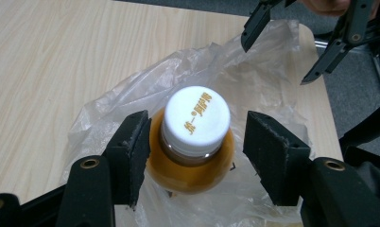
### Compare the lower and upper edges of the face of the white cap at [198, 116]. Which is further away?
Upper

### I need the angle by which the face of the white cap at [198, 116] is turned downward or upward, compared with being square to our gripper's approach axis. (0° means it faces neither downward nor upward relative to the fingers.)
Up by 42°

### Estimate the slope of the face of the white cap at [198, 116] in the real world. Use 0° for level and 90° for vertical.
2°

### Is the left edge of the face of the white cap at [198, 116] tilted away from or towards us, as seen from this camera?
Towards

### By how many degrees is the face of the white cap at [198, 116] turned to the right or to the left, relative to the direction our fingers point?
Right by 4°

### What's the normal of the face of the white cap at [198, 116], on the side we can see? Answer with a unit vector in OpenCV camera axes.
x=0.10, y=-0.40, z=-0.91

